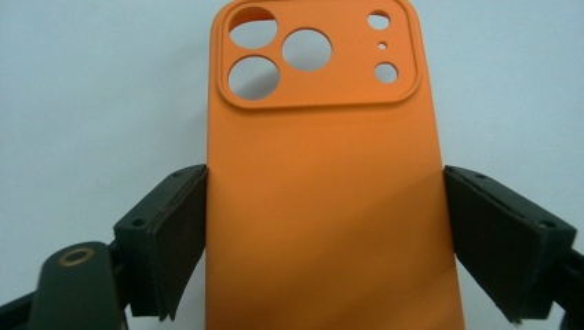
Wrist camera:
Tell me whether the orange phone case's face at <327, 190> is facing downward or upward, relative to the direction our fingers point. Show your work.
Normal (right, down, forward): [0.00, -0.19, -0.98]
Fingers: [0.00, -0.32, 0.95]
Result: Up
